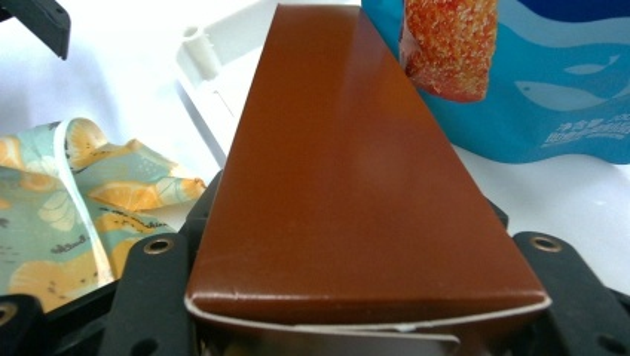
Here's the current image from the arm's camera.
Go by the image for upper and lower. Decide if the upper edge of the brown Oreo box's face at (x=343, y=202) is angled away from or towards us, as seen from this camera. Away
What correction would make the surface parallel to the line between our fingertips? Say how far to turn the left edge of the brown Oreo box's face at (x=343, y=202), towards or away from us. Turn it 2° away from us
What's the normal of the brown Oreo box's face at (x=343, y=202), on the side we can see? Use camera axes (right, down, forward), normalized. [0.05, -0.73, -0.68]
